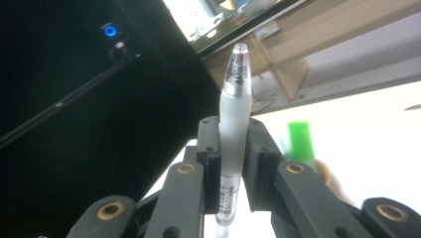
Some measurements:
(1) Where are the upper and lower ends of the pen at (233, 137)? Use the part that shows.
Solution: (240, 43) and (225, 237)
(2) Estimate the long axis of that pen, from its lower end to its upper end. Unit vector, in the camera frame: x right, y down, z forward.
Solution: [0.03, -0.93, -0.38]
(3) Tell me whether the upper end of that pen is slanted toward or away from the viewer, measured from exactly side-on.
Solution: toward
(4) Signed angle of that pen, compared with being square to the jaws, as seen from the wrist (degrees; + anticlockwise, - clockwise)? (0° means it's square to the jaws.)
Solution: -1
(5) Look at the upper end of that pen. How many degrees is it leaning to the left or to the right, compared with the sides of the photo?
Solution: right by 4 degrees
